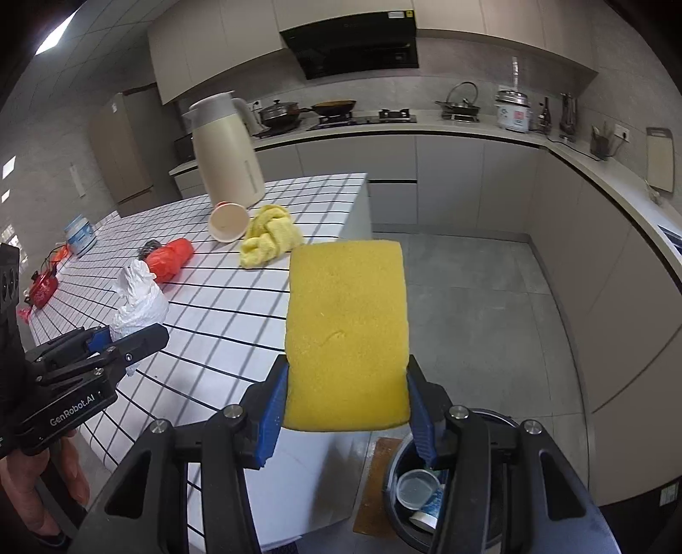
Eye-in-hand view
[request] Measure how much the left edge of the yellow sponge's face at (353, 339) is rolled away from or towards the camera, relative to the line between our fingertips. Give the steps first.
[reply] Normal (right, down, forward): x=-0.12, y=-0.51, z=-0.85
Line between the fingertips: x=1.00, y=0.00, z=-0.01
Result: away from the camera by 7 degrees
